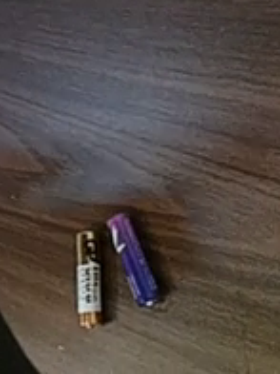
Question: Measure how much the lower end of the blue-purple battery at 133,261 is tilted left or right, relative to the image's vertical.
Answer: 22° right.

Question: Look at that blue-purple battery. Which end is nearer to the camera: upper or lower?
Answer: The lower end.

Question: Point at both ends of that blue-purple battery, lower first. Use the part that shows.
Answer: 151,307 and 115,215

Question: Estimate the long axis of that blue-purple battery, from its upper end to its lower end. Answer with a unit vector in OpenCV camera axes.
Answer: x=0.39, y=0.83, z=-0.40

